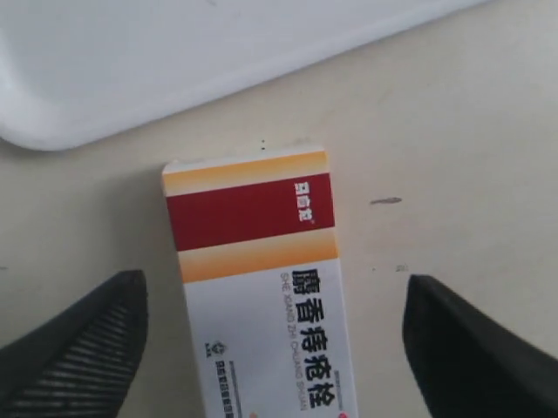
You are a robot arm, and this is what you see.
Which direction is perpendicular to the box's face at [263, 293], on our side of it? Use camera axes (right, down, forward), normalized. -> (0.09, 0.21, -0.97)
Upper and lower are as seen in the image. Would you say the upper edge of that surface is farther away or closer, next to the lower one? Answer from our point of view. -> Closer
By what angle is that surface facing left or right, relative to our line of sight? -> Right by 3 degrees
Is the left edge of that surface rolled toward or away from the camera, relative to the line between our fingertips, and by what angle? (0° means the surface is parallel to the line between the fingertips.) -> Toward the camera by 5 degrees
